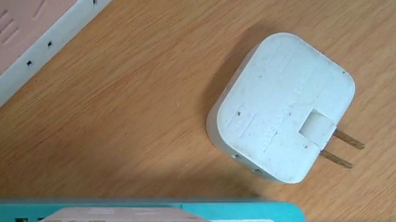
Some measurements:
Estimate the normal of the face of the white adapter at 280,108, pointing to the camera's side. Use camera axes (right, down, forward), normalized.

x=0.27, y=-0.19, z=-0.94

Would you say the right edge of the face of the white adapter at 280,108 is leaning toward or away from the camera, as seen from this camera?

Away.

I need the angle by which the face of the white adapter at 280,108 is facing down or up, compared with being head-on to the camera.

Up by 12°.

